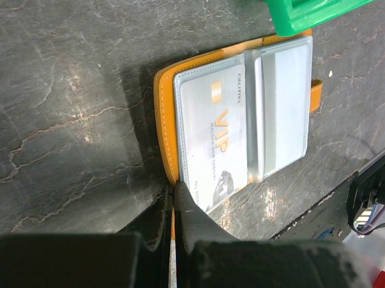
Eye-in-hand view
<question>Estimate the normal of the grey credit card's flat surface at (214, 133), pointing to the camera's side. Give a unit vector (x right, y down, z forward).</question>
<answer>(0.68, 0.23, -0.70)</answer>
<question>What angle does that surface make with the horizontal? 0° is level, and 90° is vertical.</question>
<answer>2 degrees</answer>
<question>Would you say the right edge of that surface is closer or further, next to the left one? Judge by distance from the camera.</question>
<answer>Further</answer>
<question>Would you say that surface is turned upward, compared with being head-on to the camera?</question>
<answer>No</answer>
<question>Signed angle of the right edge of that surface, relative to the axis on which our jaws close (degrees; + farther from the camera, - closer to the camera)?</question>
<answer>39</answer>
